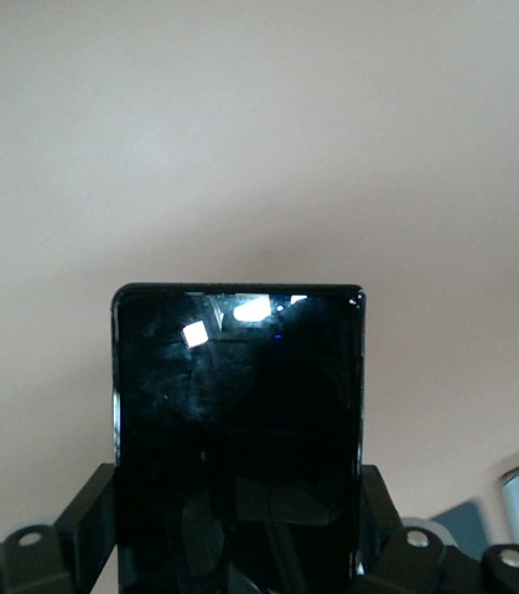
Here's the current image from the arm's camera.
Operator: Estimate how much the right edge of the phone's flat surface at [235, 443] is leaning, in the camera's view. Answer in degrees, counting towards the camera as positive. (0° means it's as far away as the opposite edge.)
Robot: 6
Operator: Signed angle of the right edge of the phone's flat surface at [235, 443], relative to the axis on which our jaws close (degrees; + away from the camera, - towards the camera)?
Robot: -2
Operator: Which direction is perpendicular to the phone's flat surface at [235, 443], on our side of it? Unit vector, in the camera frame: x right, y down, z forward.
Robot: x=-0.06, y=0.06, z=-1.00
